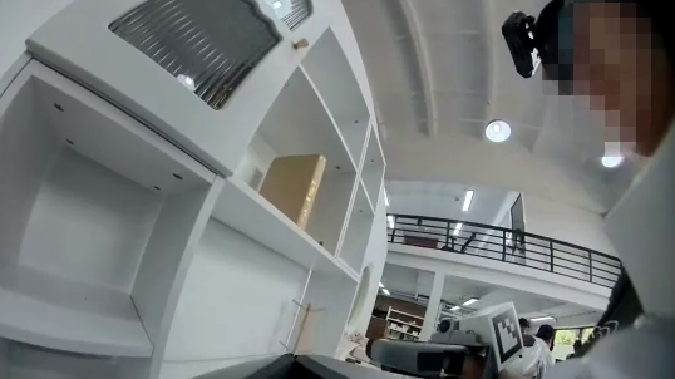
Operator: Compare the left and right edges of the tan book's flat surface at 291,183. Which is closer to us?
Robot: Right
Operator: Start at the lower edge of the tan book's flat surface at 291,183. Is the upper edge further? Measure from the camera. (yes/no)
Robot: Yes
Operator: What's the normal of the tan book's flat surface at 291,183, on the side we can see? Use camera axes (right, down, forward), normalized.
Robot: x=-0.23, y=-0.56, z=-0.79
